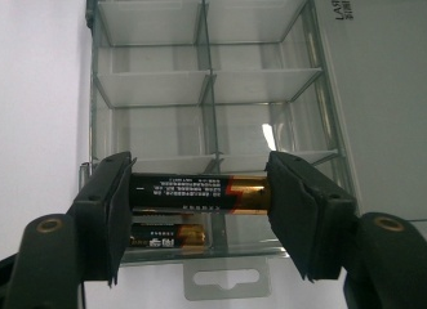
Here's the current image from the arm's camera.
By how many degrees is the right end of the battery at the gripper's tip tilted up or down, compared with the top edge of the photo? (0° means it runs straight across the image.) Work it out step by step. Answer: Ends: right x=268, y=194; left x=129, y=192
Result: 1° down
